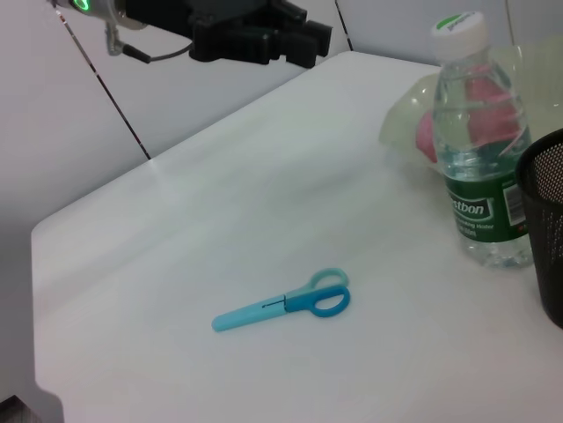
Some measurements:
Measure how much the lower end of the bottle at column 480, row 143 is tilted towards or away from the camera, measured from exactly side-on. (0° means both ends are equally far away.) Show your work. Ends: lower column 496, row 269; upper column 464, row 12
Axis, upper to lower (right, down, forward): [0.27, 0.88, 0.39]
Result: away by 22 deg
